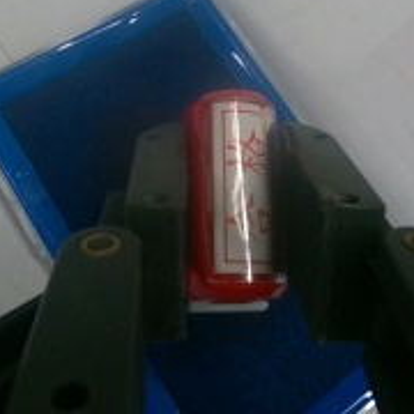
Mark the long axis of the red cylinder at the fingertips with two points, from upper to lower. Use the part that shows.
<224, 91> and <229, 302>
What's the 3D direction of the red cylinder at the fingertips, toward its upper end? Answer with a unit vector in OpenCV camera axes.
[-0.01, -0.98, 0.19]
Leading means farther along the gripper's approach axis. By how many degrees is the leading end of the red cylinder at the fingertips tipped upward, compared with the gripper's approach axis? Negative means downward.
54
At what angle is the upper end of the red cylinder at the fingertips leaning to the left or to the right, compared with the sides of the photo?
To the left by 2°
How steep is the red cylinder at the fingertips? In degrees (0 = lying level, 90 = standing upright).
1°
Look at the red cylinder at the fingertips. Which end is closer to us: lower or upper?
The lower end
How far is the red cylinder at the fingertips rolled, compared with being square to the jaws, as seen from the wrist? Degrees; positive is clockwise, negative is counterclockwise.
0
